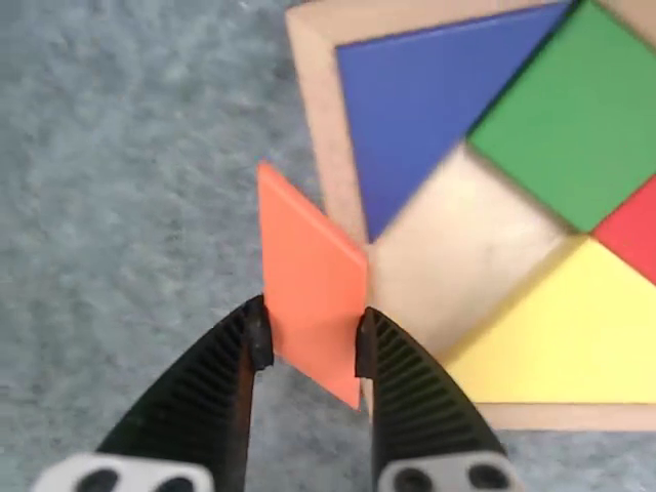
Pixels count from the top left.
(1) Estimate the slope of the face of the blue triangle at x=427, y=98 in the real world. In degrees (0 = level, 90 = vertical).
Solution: 2 degrees
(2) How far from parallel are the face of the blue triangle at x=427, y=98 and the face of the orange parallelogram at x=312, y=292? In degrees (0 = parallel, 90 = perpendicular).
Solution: 6 degrees
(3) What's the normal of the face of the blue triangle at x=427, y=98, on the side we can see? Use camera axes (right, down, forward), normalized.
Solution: (-0.17, 0.42, -0.89)
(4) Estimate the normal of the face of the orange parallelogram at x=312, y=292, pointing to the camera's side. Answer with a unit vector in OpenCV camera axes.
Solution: (-0.25, 0.48, -0.84)
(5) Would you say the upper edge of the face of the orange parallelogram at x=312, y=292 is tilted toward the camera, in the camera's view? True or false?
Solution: True
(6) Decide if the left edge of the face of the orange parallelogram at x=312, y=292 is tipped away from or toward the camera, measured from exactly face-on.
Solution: Away
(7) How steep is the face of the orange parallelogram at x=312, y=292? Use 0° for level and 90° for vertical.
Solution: 7 degrees
